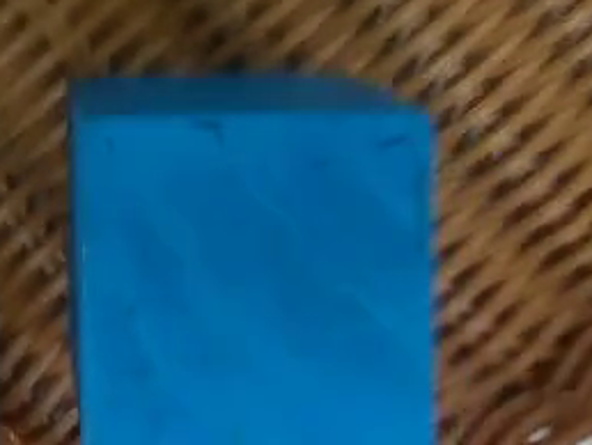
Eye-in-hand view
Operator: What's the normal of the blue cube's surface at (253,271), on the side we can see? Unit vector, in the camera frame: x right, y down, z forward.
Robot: [0.21, 0.22, -0.95]
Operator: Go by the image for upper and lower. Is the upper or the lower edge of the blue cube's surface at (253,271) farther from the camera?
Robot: the lower edge
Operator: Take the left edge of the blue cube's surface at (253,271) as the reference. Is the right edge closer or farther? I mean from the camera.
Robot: farther
